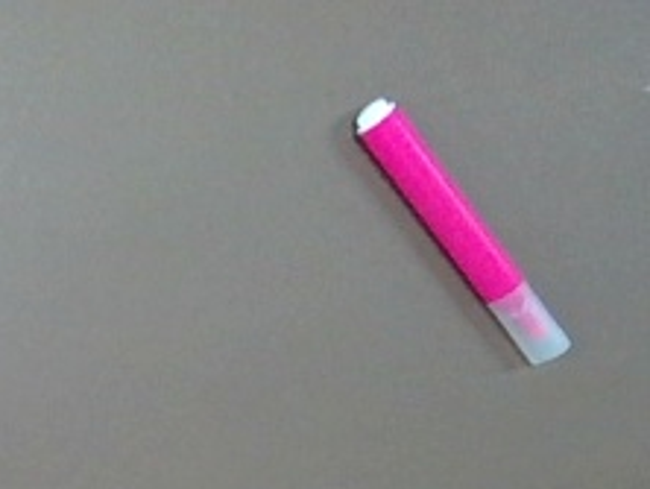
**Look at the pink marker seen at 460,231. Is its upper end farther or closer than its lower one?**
Closer

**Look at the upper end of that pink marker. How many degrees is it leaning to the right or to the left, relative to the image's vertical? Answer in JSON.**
{"direction": "left", "degrees": 37}

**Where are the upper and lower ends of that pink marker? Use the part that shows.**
367,106 and 555,357

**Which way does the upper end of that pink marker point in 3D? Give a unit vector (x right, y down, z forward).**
(-0.60, -0.76, -0.26)

